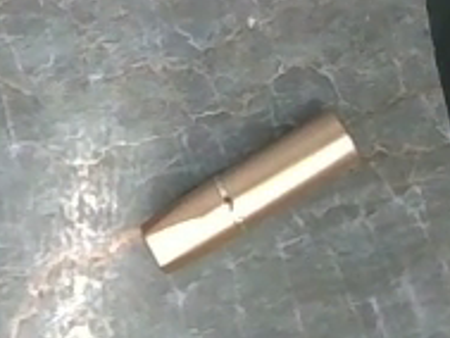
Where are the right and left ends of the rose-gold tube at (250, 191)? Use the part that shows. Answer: (348, 132) and (150, 251)
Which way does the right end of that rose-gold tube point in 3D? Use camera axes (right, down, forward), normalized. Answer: (0.87, -0.50, -0.02)
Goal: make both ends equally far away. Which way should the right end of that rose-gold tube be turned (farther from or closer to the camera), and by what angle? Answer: turn it farther from the camera by 1°
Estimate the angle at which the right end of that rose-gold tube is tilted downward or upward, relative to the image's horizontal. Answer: upward by 31°
